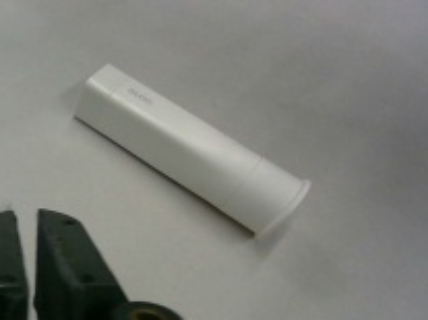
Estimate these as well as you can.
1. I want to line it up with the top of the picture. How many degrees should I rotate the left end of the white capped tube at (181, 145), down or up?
Turn it 32 degrees down.
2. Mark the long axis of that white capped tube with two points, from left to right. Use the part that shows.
(83, 84) and (291, 214)
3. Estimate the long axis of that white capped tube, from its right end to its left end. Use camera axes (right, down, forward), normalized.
x=-0.82, y=-0.57, z=0.02
